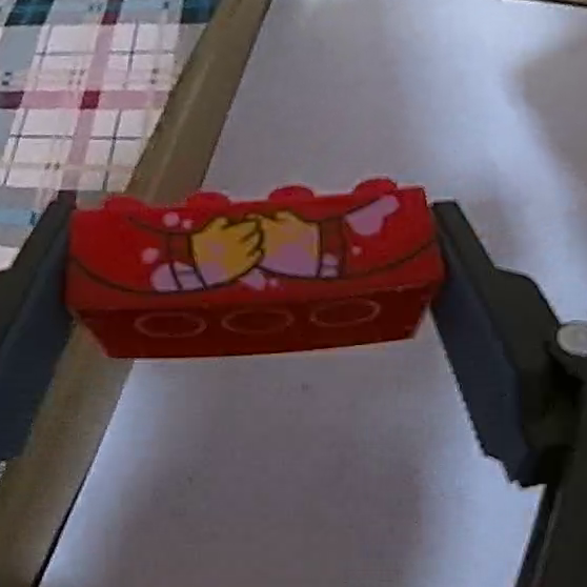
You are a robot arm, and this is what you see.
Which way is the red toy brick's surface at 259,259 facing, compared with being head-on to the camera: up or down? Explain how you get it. Normal (right, down, forward): (0.02, -0.37, -0.93)
Result: up
